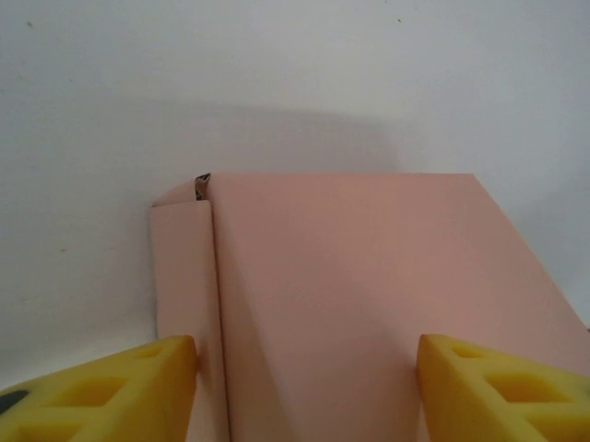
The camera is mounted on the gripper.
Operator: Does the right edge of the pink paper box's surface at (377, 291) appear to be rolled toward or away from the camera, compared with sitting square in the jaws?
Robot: away from the camera
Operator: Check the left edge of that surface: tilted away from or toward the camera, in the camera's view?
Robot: toward the camera
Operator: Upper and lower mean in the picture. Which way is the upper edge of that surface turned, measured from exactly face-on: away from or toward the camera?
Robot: away from the camera
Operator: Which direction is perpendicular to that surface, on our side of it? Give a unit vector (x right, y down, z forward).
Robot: [0.46, -0.48, -0.75]
